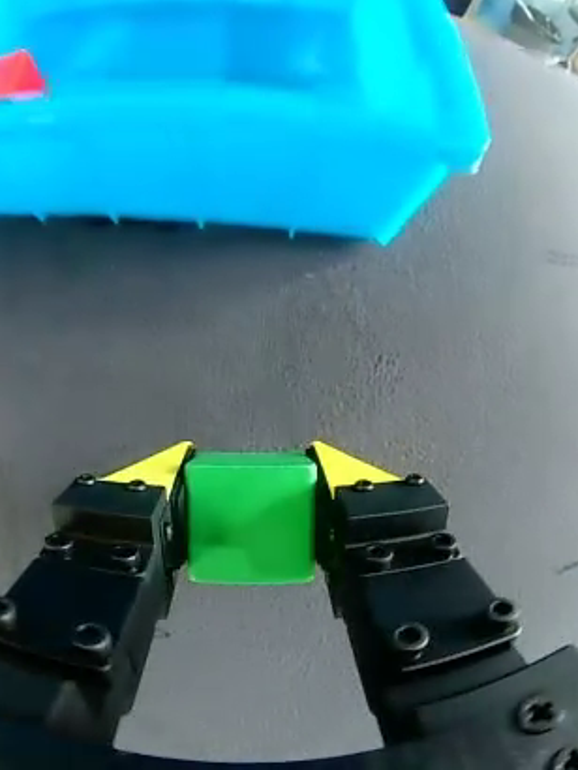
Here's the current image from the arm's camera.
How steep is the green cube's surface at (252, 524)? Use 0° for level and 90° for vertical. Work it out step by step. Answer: Normal (right, down, forward): [0.05, -0.03, -1.00]
Up: [0.13, -0.05, -0.99]
Result: 5 degrees
